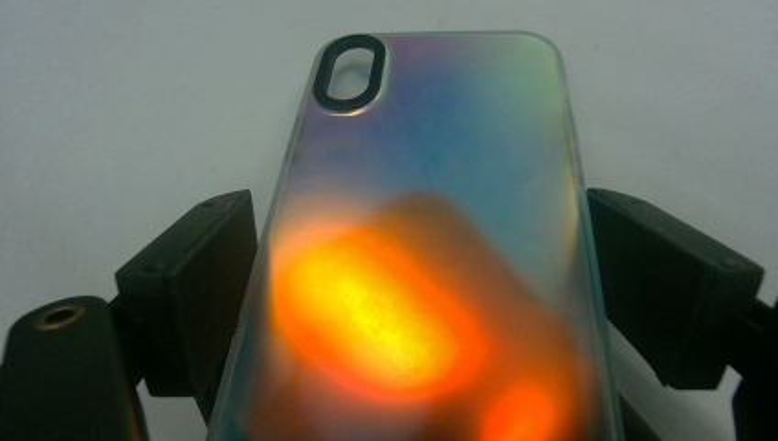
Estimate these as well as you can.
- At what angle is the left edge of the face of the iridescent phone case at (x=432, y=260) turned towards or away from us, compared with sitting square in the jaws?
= Away by 5 deg.
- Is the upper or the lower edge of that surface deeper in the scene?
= Upper.
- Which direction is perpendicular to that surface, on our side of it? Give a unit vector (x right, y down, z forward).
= [-0.07, -0.47, -0.88]
